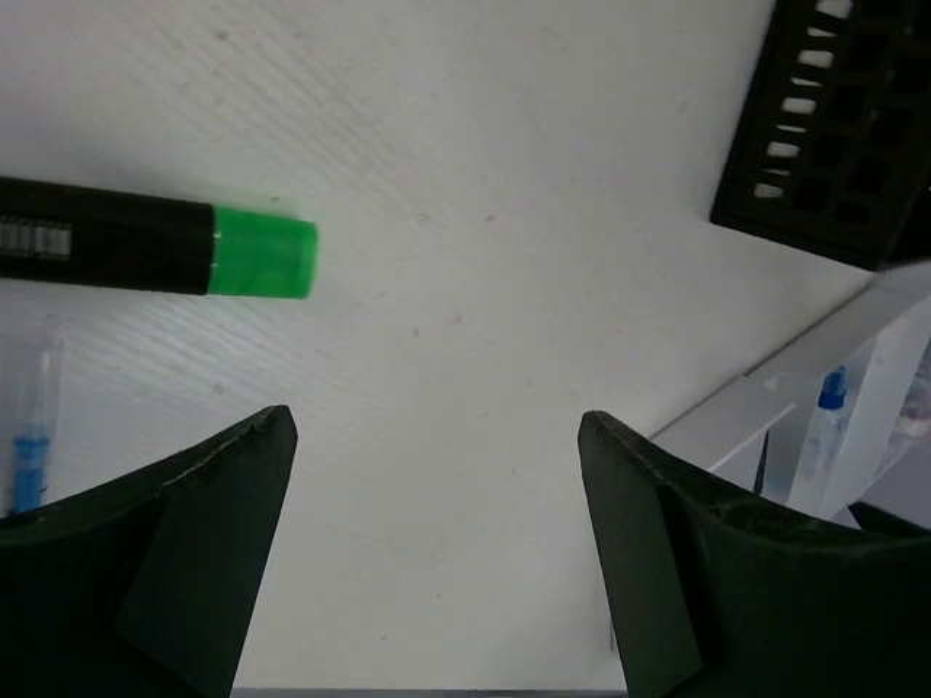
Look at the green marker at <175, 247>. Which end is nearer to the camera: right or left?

left

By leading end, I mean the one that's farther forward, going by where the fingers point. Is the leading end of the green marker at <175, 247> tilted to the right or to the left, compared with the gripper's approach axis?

right

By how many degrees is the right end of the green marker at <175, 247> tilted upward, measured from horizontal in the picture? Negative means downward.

-7

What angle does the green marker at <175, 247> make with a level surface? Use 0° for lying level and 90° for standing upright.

1 deg

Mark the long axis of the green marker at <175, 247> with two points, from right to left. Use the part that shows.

<316, 265> and <0, 224>

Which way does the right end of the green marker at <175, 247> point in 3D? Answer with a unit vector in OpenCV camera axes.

x=0.80, y=0.04, z=0.60

